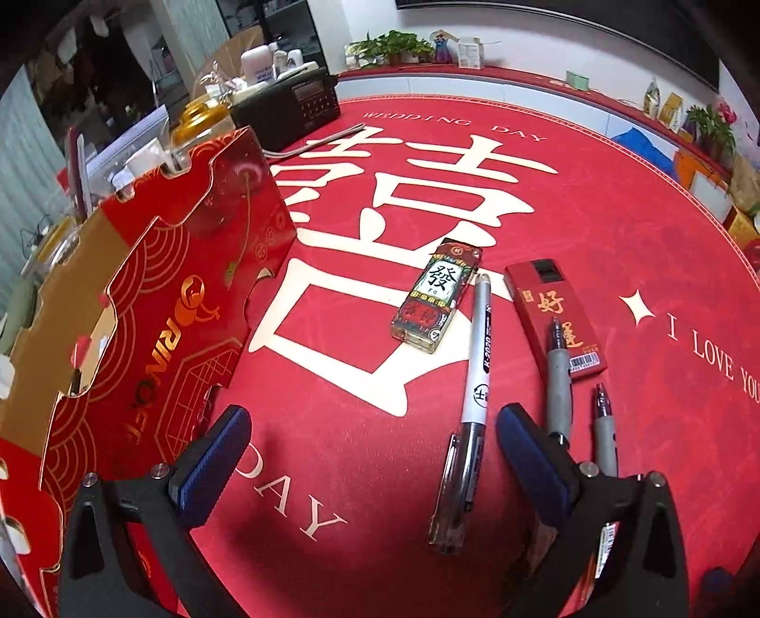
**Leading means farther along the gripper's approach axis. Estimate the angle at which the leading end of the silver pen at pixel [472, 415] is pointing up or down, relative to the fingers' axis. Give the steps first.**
Ends: upper [484, 273]; lower [442, 553]
Axis, lower to upper (right, down, forward): (0.24, -0.81, 0.53)
Fingers: (-0.03, -0.21, 0.98)
Result: 45° up

